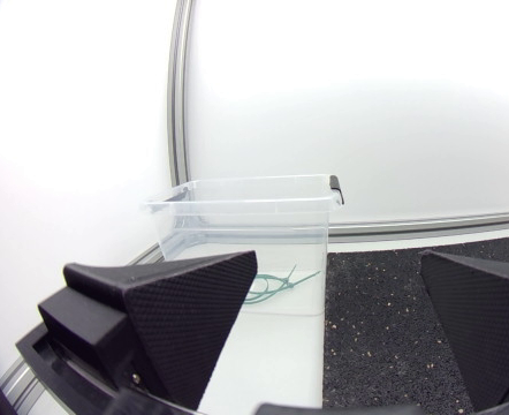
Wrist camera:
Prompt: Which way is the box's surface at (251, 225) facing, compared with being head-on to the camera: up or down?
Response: down

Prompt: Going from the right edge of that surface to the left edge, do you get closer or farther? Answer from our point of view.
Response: farther

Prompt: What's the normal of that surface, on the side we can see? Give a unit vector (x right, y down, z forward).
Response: x=-0.22, y=0.62, z=-0.75

